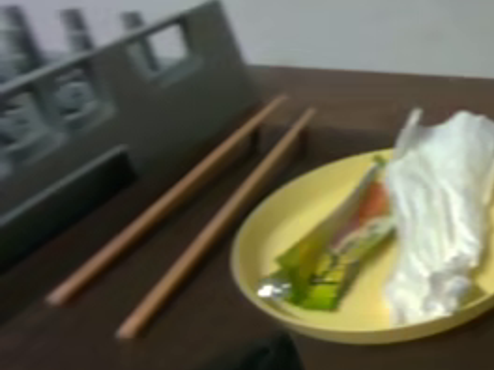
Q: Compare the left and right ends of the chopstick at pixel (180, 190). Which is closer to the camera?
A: Left.
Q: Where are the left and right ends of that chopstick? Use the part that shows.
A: (53, 305) and (284, 95)
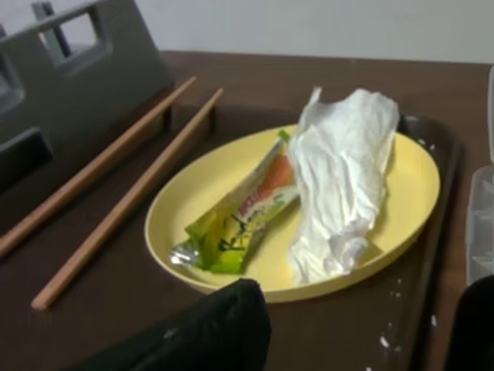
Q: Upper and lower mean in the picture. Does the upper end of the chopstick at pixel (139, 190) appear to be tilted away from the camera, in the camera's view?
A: Yes.
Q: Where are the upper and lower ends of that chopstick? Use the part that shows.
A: (224, 92) and (35, 308)
